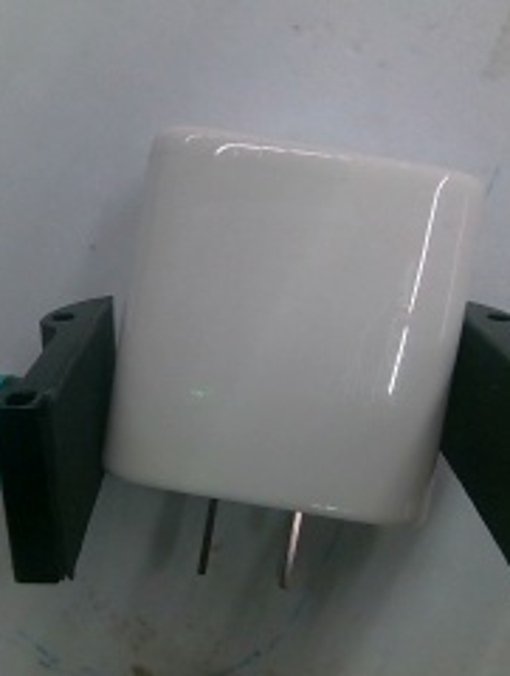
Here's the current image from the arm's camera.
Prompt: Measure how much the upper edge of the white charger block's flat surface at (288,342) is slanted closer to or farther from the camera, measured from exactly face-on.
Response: Closer by 3 degrees

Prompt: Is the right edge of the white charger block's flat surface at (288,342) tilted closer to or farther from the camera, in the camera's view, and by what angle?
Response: Farther by 5 degrees

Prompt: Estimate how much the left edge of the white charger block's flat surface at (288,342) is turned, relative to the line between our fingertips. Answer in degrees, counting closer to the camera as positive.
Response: -1

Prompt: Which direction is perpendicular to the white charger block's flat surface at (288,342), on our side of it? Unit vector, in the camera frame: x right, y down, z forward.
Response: x=0.03, y=0.05, z=-1.00

